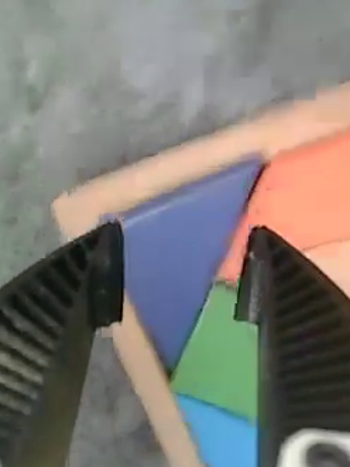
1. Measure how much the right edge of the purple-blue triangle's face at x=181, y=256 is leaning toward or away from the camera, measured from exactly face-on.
9° toward the camera.
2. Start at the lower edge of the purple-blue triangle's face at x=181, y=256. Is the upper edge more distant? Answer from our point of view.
Nope.
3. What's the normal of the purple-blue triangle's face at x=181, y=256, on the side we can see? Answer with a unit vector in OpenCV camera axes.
[-0.15, 0.40, -0.91]
